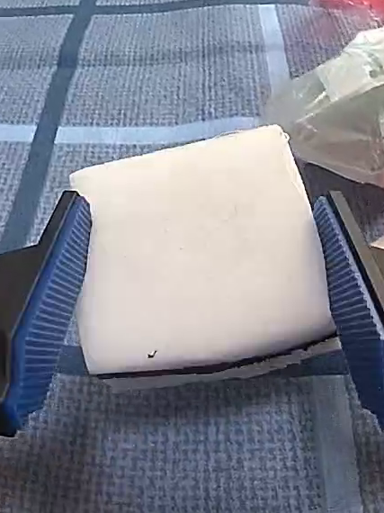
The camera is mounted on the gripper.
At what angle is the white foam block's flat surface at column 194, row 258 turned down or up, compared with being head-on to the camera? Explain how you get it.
Normal (right, down, forward): (-0.13, -0.30, -0.95)
Result: up by 17°
